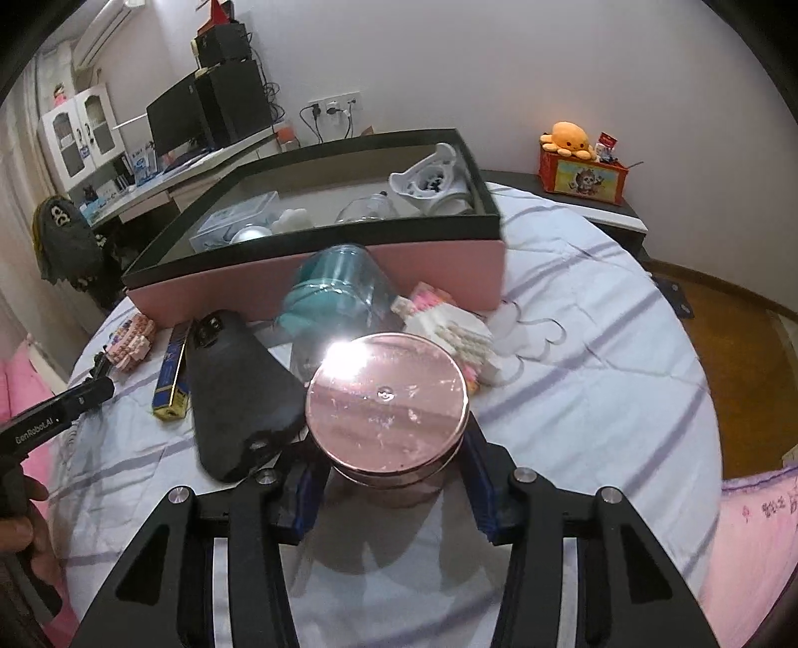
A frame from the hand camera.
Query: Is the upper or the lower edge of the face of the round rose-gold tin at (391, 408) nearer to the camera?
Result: the lower edge
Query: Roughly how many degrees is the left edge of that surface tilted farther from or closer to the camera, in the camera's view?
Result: closer to the camera by 1°
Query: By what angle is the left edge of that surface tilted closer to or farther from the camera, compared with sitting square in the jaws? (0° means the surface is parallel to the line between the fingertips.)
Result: closer to the camera by 1°
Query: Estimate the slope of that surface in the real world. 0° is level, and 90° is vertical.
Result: 10°
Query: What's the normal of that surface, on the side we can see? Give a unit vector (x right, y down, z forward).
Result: (0.04, -0.63, -0.78)
